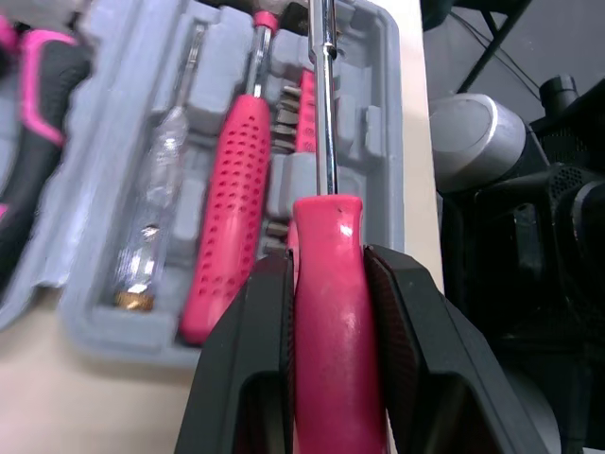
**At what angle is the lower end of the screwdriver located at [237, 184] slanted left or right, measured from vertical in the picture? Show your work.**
Ends: lower [208, 346]; upper [268, 12]
Result: left by 10°

